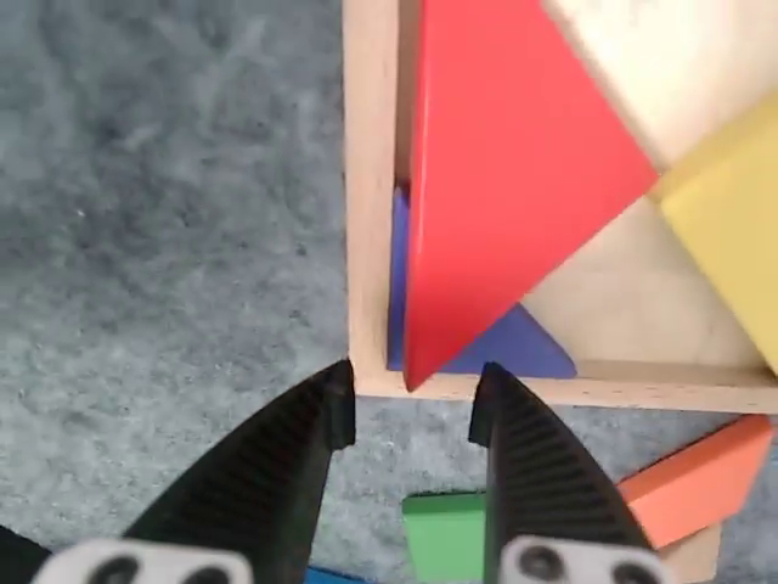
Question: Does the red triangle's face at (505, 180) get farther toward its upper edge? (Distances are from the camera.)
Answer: No.

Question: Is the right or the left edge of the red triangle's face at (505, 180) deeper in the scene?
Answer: Right.

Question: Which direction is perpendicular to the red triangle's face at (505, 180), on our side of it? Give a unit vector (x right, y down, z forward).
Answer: (0.22, 0.43, -0.87)

